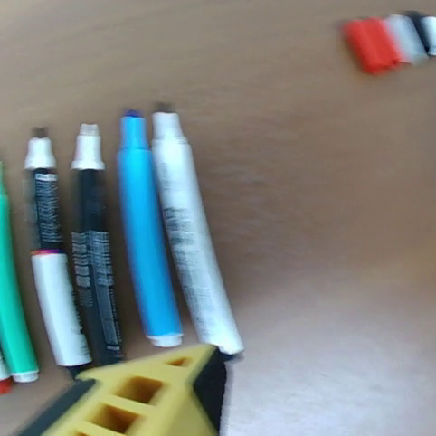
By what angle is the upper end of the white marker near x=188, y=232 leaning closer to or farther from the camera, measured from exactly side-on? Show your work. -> Ends: upper x=164, y=103; lower x=227, y=357
Axis, lower to upper (right, down, forward): [-0.24, -0.96, 0.16]
Result: 9 degrees farther
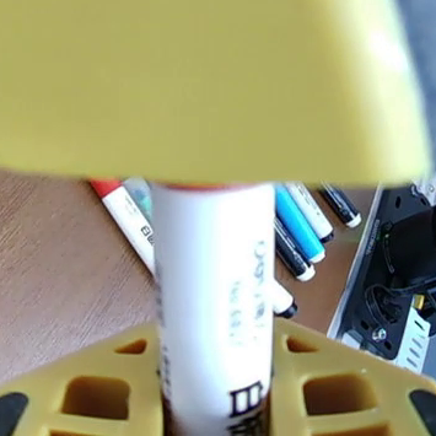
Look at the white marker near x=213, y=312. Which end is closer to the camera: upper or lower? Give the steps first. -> Ends: upper x=217, y=184; lower x=210, y=435
Axis, lower to upper (right, down, forward): [0.03, -0.92, -0.40]
Result: Upper
